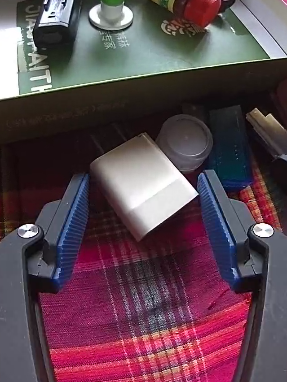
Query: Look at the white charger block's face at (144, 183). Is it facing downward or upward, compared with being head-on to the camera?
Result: up
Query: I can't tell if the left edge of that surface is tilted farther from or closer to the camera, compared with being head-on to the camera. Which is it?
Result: closer
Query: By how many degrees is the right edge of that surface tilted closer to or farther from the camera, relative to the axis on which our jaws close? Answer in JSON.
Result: {"direction": "farther", "degrees": 7}
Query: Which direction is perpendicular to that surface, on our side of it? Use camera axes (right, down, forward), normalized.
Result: (0.15, -0.35, -0.92)
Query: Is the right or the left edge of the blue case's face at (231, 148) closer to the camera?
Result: the left edge
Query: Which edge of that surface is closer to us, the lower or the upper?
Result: the lower edge
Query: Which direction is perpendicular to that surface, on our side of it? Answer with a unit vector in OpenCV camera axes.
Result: (0.19, -0.31, -0.93)
